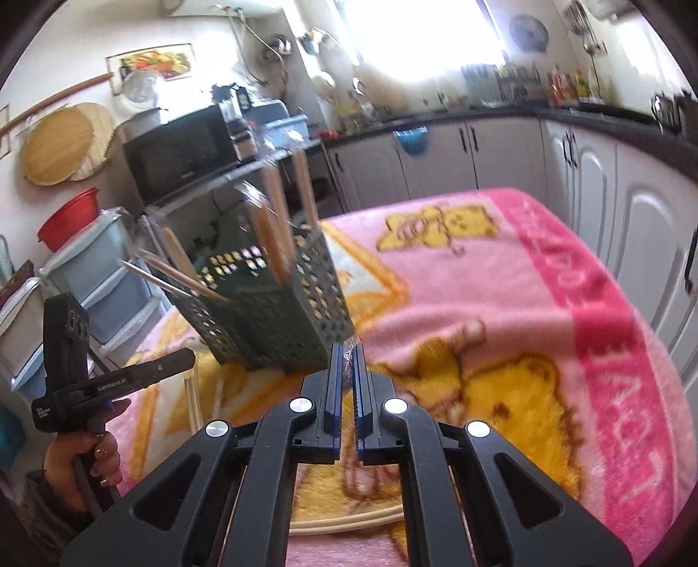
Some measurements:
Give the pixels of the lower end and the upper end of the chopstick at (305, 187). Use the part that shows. (315, 228) and (296, 147)
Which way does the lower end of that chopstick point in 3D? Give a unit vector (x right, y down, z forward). x=0.17, y=0.85, z=0.50
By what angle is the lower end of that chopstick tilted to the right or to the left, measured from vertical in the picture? 13° to the right.
